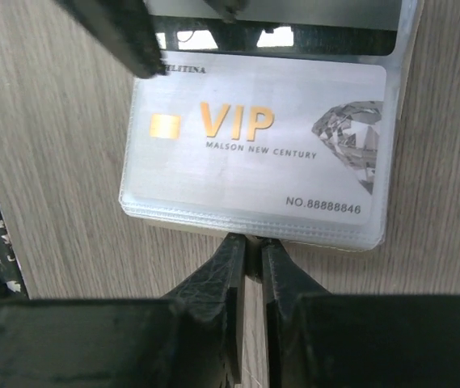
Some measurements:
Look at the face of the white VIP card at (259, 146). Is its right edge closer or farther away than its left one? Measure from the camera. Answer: closer
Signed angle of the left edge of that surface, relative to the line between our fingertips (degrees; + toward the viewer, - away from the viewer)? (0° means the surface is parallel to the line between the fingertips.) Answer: -8
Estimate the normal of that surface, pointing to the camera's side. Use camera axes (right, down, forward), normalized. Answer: x=-0.23, y=0.00, z=-0.97
